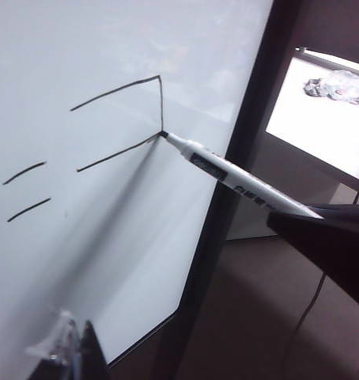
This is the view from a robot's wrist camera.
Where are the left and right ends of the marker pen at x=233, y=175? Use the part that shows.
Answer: x=160, y=132 and x=316, y=225
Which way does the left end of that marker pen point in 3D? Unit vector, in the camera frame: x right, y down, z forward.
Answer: (-0.83, -0.54, 0.15)
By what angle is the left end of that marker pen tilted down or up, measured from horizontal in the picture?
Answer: Up by 31 deg.
